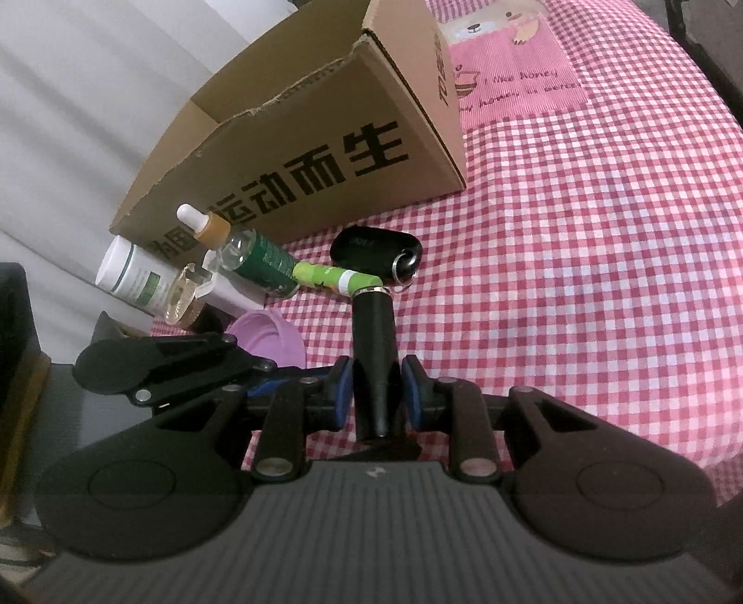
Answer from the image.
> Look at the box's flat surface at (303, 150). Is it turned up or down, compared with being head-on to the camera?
Down.
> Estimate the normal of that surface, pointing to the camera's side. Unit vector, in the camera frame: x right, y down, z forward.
x=-0.07, y=0.93, z=-0.35
